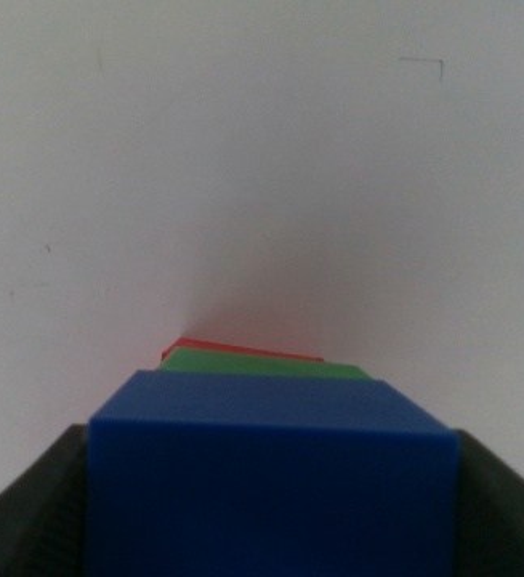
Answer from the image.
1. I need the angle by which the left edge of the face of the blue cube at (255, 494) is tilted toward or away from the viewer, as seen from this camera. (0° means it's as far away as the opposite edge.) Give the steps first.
Normal (right, down, forward): (0.08, 0.13, -0.99)
Result: 4 degrees toward
